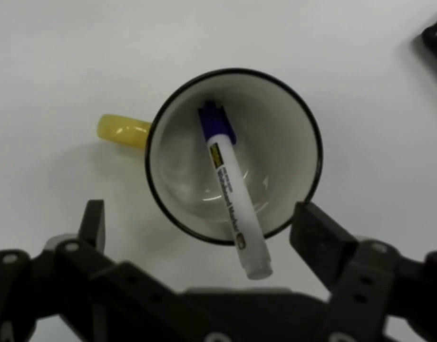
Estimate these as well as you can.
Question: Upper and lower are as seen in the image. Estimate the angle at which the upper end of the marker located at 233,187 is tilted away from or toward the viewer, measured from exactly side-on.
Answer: Away by 38°.

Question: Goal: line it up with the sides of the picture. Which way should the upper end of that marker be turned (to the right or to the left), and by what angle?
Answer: Turn it right by 16°.

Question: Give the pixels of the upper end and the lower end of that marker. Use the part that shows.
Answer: 208,101 and 259,279

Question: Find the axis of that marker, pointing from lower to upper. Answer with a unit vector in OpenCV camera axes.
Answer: (-0.19, -0.76, 0.62)

